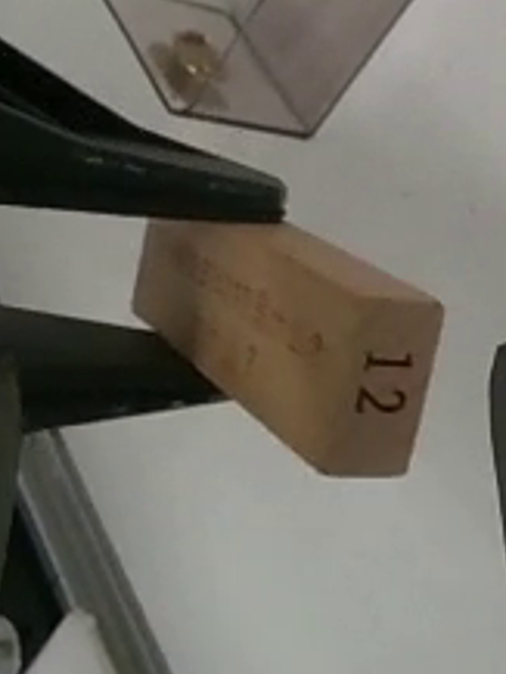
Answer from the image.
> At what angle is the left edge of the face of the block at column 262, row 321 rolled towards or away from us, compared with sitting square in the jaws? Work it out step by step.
Normal (right, down, forward): (-0.87, -0.08, -0.48)
Line between the fingertips: (1.00, -0.01, -0.04)
Result: 58° away.
